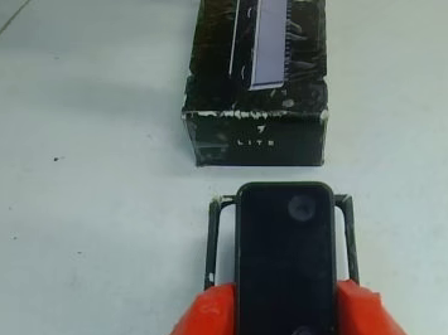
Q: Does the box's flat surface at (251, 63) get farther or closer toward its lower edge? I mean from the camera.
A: Closer
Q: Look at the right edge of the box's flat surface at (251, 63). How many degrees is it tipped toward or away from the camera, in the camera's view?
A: 8 degrees toward the camera
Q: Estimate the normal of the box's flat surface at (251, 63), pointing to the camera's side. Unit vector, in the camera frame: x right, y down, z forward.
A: (-0.14, -0.69, -0.71)
